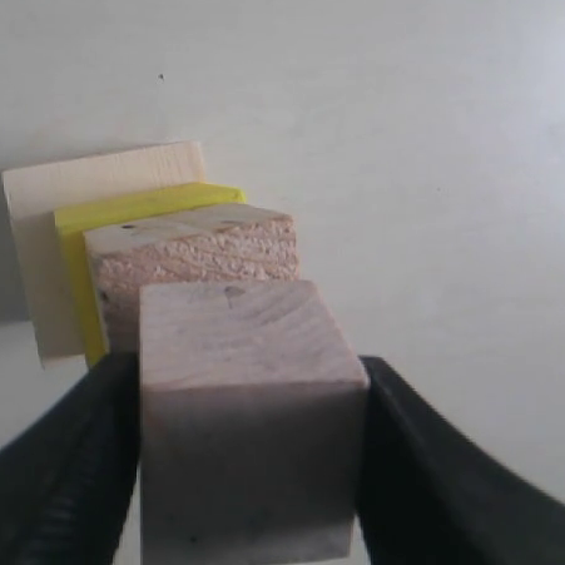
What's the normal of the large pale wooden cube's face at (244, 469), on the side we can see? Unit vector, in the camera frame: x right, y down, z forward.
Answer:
(0.19, 0.38, -0.91)
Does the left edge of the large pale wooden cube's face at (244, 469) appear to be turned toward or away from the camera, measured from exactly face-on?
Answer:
toward the camera
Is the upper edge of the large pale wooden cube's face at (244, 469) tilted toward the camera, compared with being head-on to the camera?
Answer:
yes
